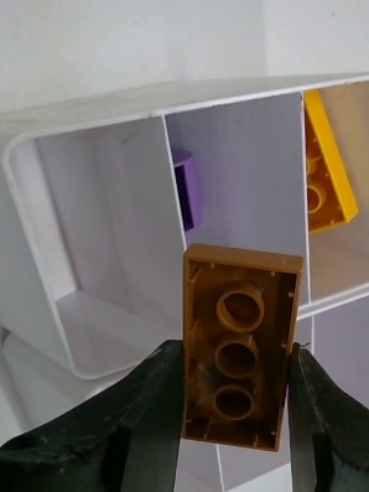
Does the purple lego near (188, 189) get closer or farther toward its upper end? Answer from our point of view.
closer
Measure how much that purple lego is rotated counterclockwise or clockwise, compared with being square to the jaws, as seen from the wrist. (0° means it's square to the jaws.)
CCW by 8°
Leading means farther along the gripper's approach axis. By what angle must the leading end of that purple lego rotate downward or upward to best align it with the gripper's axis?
turn it down by 63°
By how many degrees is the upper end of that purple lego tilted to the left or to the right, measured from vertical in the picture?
left by 9°
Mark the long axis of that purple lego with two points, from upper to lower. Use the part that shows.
(181, 147) and (194, 228)
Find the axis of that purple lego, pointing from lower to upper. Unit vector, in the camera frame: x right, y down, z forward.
x=-0.16, y=-0.95, z=-0.26
